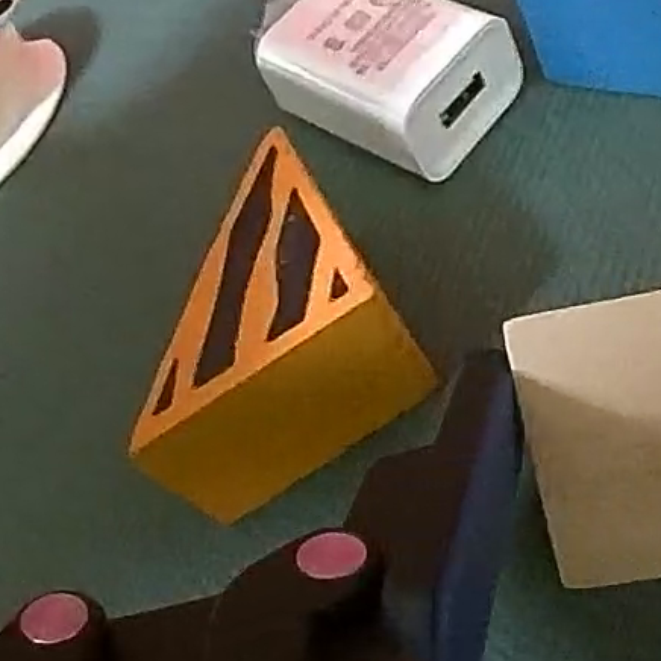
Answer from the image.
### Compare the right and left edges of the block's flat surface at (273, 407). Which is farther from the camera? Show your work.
Normal (right, down, forward): [0.38, 0.67, -0.63]
Result: Right.

